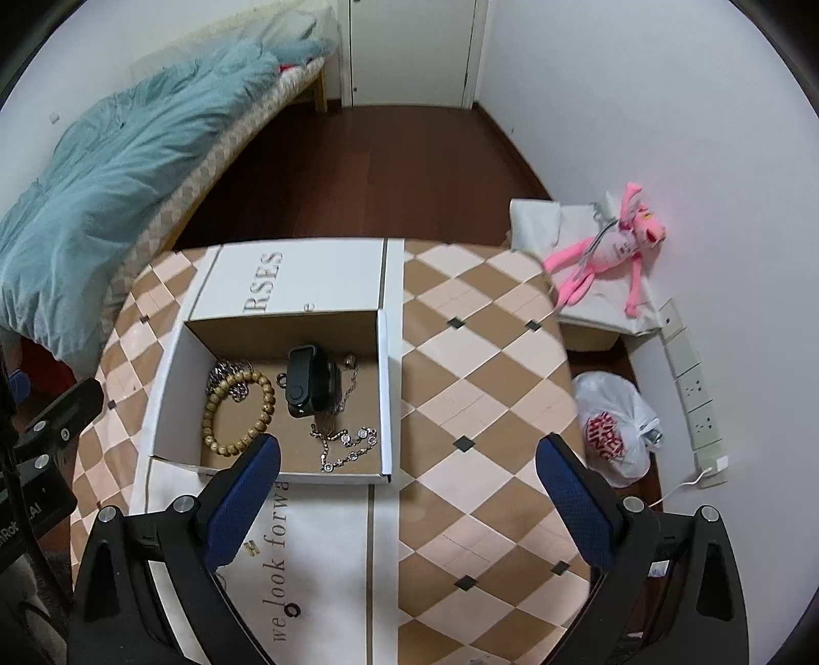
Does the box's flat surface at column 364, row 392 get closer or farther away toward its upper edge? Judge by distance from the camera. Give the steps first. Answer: Normal (right, down, forward): [0.05, -0.53, -0.84]
Result: Farther away
